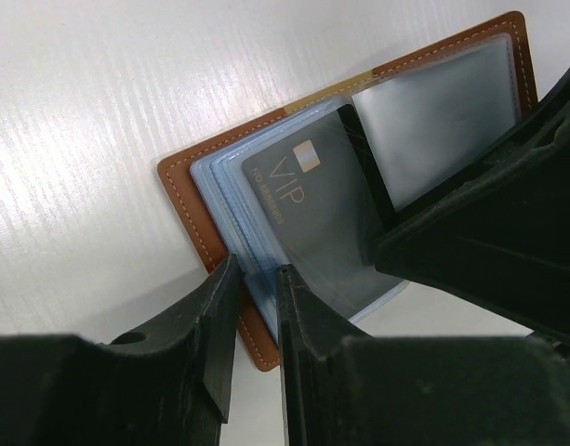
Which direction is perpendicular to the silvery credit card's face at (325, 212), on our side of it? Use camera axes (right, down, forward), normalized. [0.32, 0.12, -0.94]
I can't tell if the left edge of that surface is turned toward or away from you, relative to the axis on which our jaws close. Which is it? toward me
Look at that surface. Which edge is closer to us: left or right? the left edge
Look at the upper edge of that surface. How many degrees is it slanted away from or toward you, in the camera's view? toward me by 6 deg
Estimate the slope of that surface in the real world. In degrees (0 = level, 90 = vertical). 2 deg
